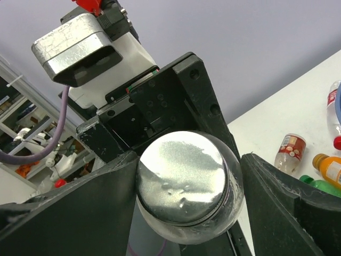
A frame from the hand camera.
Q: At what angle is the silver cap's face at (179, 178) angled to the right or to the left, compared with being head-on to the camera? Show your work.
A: Normal (right, down, forward): [-0.26, -0.39, -0.88]
Result: To the left by 14 degrees.
